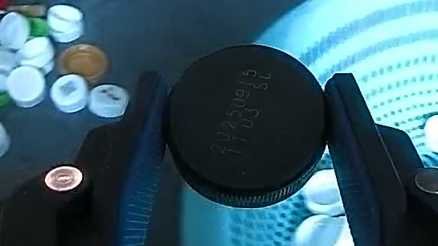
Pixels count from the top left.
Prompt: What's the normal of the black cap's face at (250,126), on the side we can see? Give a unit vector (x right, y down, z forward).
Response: (-0.14, -0.38, -0.92)

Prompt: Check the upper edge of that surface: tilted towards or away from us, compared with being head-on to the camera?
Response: away from us

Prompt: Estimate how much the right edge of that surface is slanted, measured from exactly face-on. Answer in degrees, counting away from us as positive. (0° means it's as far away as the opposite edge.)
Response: -5

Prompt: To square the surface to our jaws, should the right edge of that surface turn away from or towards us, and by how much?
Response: turn it away from us by 6 degrees

